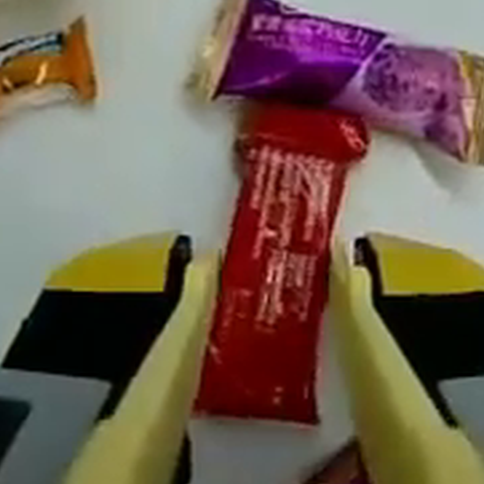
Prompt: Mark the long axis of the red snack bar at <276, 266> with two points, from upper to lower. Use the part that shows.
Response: <303, 105> and <248, 423>

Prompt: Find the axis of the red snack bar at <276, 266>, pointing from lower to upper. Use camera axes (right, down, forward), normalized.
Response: x=0.19, y=-0.97, z=0.14

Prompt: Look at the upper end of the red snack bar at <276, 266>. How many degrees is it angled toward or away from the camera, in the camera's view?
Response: 7 deg away

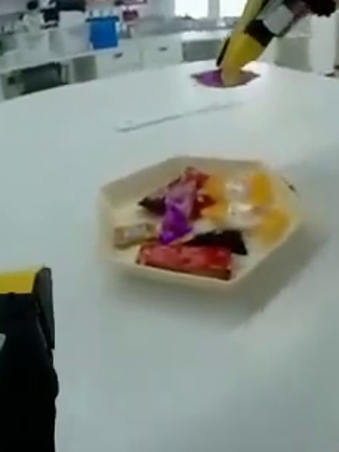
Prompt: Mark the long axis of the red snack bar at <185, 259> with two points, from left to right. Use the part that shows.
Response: <137, 252> and <232, 264>

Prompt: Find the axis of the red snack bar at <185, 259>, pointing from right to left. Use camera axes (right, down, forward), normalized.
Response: x=-0.94, y=-0.10, z=0.33

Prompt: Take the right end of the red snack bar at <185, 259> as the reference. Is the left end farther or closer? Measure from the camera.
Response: Farther

